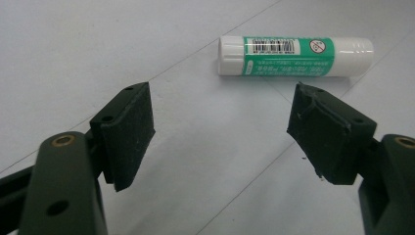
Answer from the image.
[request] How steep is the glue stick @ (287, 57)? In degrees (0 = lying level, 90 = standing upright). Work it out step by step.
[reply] Ends: right (372, 58); left (219, 56)
Axis, left to right (right, down, forward): (1.00, 0.00, 0.03)
Up: (0.04, -0.40, -0.92)
Result: 1°
